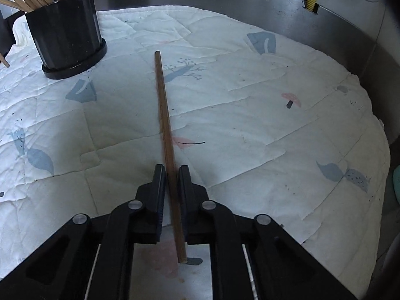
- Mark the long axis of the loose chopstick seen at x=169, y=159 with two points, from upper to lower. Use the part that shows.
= x=157, y=50 and x=182, y=267
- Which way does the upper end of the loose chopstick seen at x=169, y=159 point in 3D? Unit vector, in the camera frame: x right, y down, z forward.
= (-0.20, -0.84, 0.50)
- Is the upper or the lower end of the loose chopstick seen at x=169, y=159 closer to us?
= lower
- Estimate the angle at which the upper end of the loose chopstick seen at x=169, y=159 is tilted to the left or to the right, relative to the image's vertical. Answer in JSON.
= {"direction": "left", "degrees": 7}
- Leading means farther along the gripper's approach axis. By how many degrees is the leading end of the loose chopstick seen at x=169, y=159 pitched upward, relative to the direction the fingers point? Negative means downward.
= 35
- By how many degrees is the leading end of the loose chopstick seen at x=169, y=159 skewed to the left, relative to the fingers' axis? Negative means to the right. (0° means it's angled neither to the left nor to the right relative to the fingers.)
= 7
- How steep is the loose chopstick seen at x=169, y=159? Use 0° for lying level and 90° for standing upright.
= 1 degree
